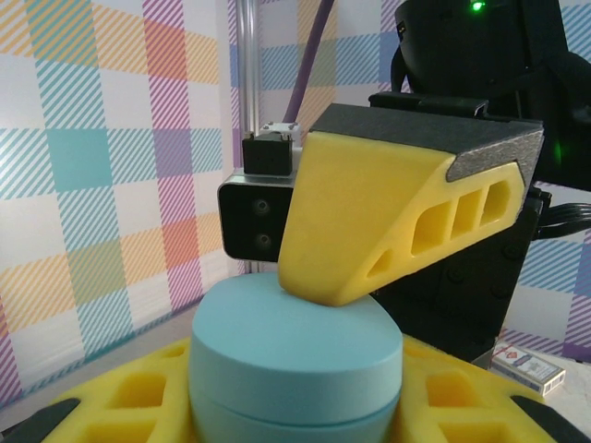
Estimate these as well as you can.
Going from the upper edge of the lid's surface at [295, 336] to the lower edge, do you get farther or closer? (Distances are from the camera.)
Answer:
Closer.
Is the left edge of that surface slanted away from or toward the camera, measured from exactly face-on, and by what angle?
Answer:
6° toward the camera.
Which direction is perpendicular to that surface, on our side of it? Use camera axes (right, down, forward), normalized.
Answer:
x=0.05, y=-0.98, z=-0.21
